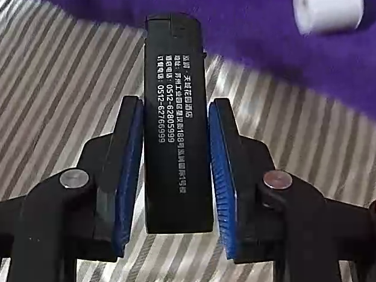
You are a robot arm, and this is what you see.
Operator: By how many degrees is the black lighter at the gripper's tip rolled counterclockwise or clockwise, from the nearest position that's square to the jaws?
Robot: counterclockwise by 3°
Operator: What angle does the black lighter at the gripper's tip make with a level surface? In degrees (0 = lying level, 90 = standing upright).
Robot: 8°
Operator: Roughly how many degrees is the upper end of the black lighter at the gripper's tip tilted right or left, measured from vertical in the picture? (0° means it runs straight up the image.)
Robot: left by 2°
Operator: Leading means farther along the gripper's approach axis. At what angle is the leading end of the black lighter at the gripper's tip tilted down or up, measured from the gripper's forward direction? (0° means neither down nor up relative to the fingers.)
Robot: up by 47°
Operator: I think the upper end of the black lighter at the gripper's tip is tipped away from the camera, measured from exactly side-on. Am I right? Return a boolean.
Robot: true
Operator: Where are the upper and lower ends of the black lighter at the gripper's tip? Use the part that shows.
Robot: (171,14) and (179,234)
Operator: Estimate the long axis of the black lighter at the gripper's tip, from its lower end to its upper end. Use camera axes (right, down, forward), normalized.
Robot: (-0.05, -0.99, 0.15)
